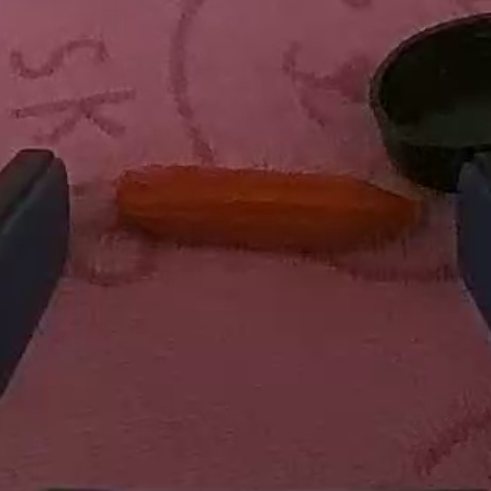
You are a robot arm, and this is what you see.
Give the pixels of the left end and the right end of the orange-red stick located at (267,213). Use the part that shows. (111,202) and (424,220)
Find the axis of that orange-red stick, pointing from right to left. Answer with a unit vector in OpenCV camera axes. x=-1.00, y=-0.06, z=0.01
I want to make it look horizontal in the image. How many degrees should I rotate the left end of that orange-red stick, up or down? Turn it 3 degrees down.
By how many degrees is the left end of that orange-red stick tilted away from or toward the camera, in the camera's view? 1 degree toward.
